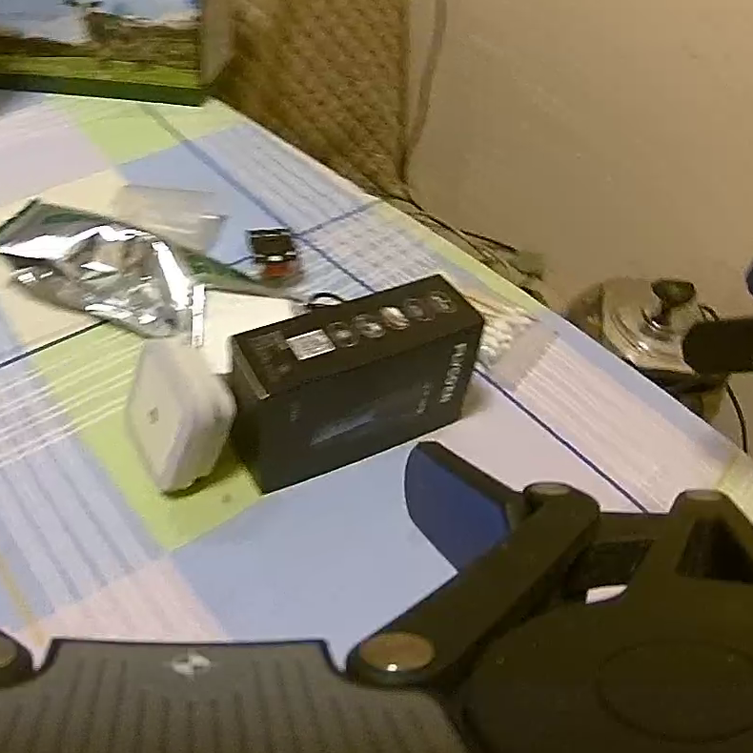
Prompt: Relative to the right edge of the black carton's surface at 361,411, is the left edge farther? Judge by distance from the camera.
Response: no

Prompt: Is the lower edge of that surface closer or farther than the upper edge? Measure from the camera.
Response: farther

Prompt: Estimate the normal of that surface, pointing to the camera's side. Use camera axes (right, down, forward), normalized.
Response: [0.51, 0.65, -0.57]

